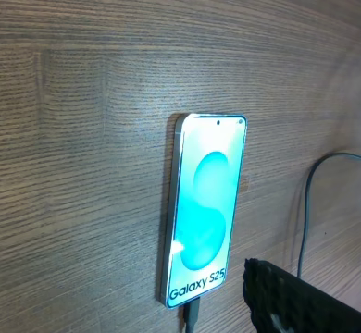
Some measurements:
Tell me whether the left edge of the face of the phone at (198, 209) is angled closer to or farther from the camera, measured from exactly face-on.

Closer.

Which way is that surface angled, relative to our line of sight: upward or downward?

Down.

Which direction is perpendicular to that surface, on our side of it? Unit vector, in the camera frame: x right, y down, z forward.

[0.69, 0.21, -0.69]

